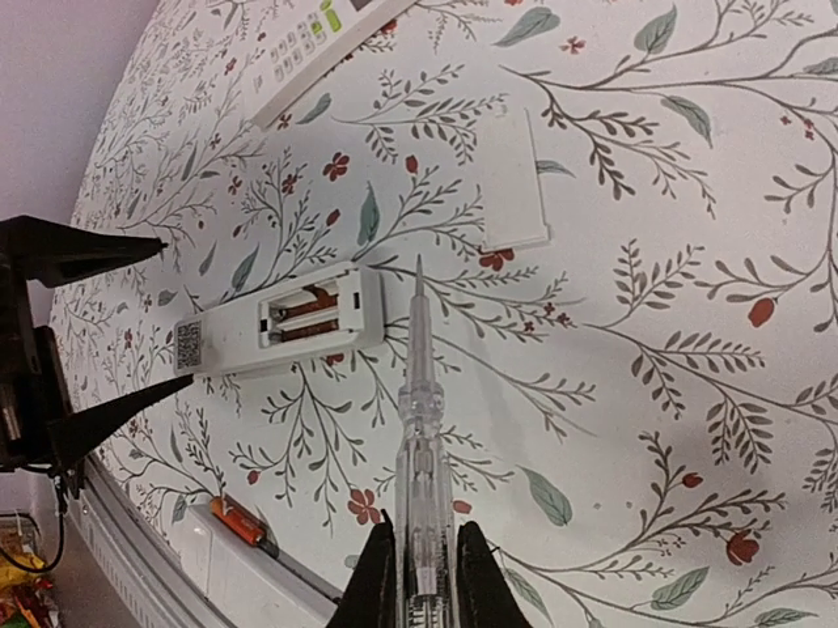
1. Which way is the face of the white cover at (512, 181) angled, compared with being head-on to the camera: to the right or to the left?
Left.
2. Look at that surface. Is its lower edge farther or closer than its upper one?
Closer.
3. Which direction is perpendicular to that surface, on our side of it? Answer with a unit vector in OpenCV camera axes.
x=-0.52, y=-0.14, z=-0.84
